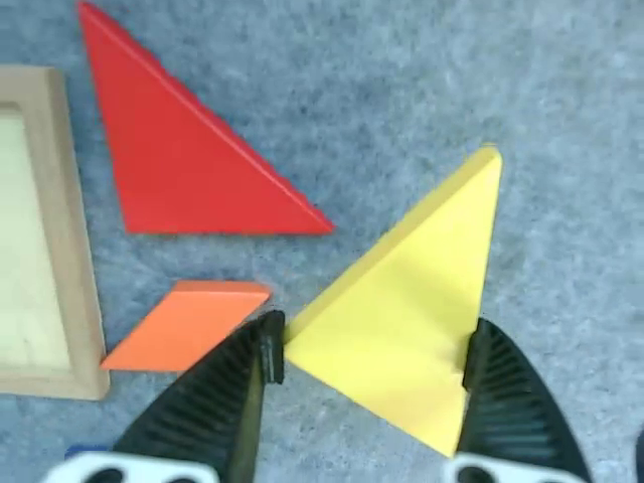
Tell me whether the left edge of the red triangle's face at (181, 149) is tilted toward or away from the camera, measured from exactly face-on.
Away.
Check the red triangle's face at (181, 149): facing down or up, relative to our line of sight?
Down.
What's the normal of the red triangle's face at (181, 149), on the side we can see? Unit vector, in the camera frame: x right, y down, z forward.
x=-0.08, y=0.39, z=-0.92
